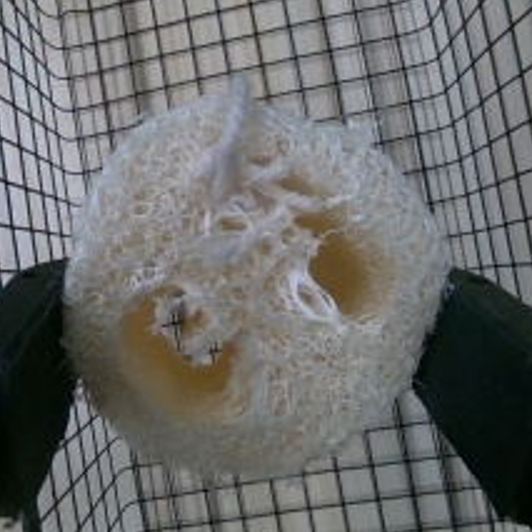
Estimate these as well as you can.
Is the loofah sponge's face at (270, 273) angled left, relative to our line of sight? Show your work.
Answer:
Normal (right, down, forward): (0.19, 0.03, -0.98)
Result: no
